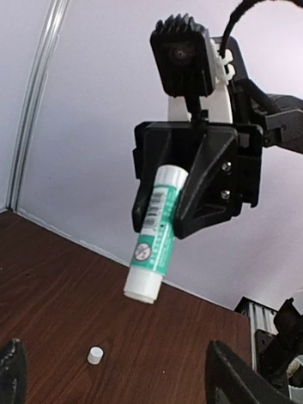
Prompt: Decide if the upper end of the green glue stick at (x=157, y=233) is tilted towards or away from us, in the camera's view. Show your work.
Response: Ends: upper (x=172, y=165); lower (x=140, y=301)
Axis, lower to upper (right, down, forward): x=0.22, y=-0.91, z=0.34
Result: Away from us.

